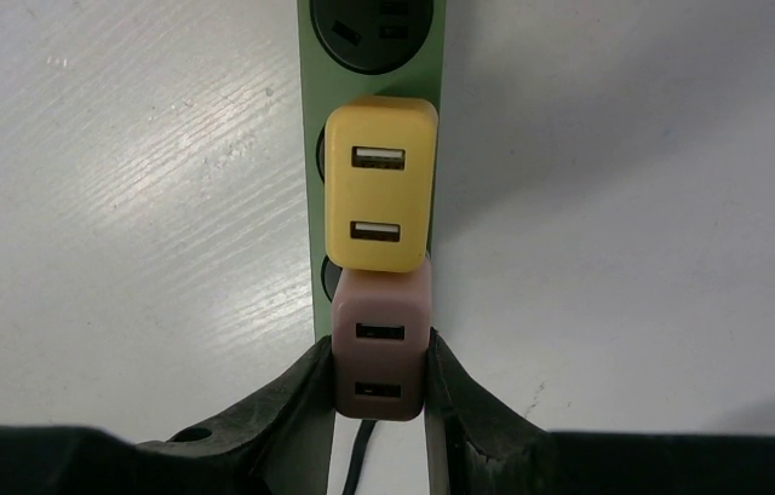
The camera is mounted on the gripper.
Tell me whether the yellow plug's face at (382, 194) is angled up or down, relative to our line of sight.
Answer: down
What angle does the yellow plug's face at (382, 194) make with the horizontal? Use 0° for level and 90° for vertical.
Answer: 1 degree
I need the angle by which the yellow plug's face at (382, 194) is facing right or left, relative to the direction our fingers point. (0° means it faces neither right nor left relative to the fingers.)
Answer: 2 degrees left
